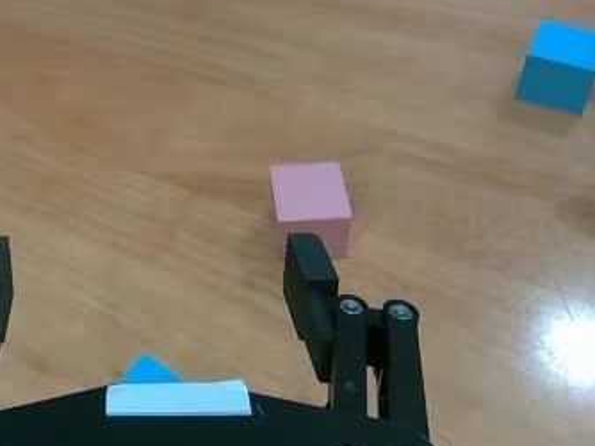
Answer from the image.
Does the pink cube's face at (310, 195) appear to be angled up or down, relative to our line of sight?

up

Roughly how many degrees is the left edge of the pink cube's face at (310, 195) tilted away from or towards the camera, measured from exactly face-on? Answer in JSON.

{"direction": "towards", "degrees": 2}

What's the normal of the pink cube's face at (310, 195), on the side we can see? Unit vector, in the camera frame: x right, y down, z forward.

(0.02, -0.60, -0.80)

